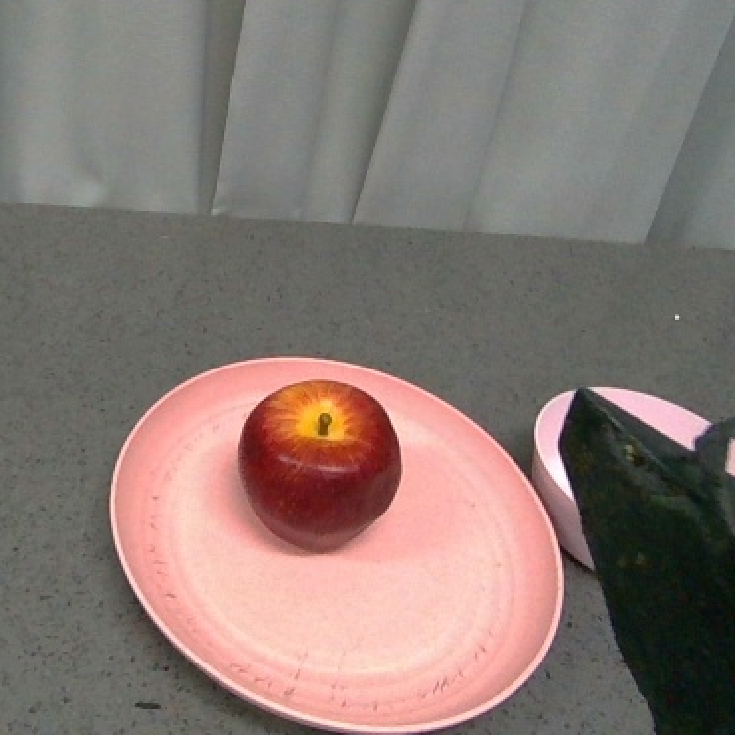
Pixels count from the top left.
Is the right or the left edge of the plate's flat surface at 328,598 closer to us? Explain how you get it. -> Normal (right, down, forward): x=0.21, y=-0.73, z=-0.65
Result: Left
